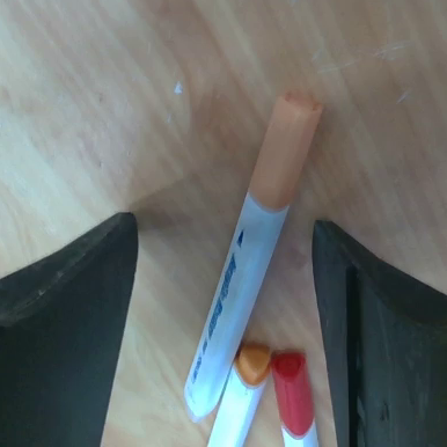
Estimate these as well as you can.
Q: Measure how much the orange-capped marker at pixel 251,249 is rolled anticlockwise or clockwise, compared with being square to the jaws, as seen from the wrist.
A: Clockwise by 19 deg.
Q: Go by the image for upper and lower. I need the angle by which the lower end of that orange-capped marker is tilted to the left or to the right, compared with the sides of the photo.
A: Left by 19 deg.
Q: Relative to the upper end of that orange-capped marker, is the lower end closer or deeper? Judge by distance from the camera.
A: Deeper.
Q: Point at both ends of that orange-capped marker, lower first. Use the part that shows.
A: 192,419 and 304,93
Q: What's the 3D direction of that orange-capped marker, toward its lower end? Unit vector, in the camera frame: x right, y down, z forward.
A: x=-0.26, y=0.83, z=0.49
